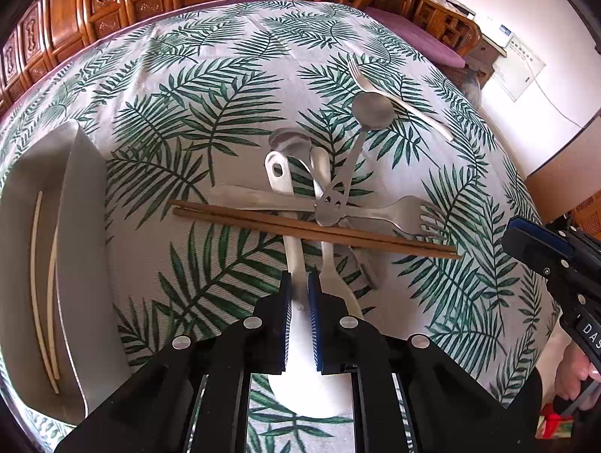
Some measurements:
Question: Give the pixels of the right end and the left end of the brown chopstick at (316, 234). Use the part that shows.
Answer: (460, 255) and (173, 210)

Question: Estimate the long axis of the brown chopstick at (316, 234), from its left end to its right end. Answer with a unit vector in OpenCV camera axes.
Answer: [0.99, 0.16, 0.03]

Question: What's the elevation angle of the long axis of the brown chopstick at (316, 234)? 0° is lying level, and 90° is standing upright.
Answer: 4 degrees

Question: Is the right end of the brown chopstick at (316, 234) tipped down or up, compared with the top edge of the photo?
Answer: down

